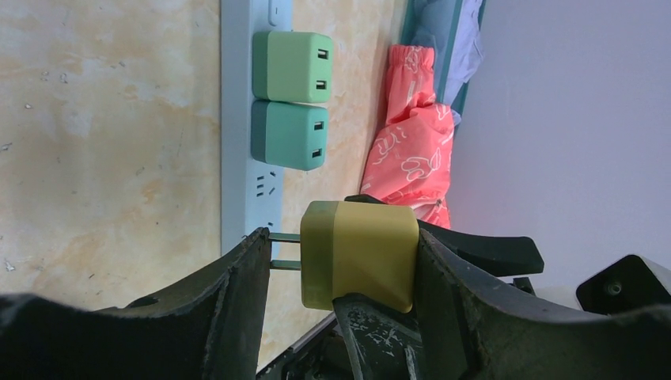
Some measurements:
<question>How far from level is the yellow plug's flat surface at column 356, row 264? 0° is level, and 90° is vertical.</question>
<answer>67 deg.</answer>
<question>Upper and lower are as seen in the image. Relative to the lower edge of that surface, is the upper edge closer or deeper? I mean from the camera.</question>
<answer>Closer.</answer>
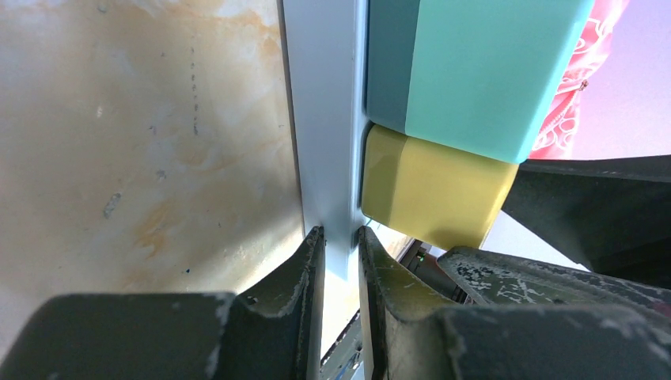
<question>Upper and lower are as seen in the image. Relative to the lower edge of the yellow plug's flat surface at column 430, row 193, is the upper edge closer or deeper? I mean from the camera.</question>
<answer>Closer.</answer>
